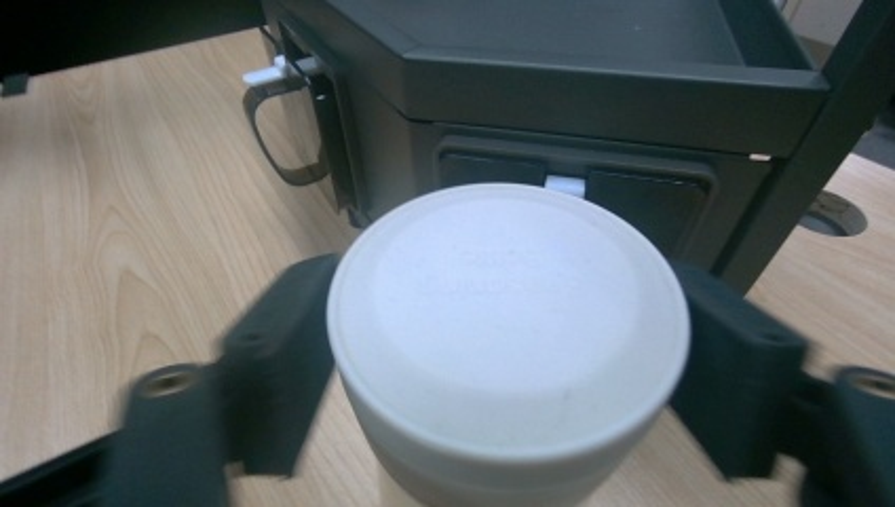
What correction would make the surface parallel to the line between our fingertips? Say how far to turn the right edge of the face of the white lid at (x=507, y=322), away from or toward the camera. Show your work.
Normal (right, down, forward): x=-0.01, y=-0.69, z=-0.72
Line between the fingertips: x=1.00, y=0.01, z=0.01
Result: Turn it away from the camera by 1°
